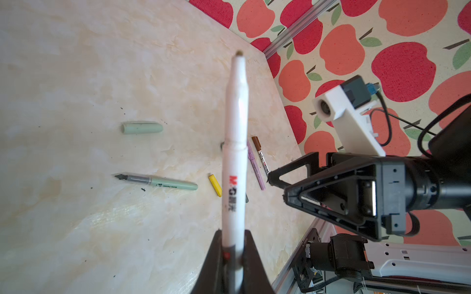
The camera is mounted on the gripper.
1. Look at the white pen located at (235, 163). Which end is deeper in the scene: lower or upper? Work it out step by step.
Ends: lower (231, 293); upper (238, 50)
Axis, upper to lower (right, down, forward): [-0.03, 0.97, 0.24]
Result: lower
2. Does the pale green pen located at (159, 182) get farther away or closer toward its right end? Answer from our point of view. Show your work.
Ends: right (197, 187); left (114, 176)
Axis, left to right (right, down, forward): [0.71, 0.25, 0.65]
Result: farther away
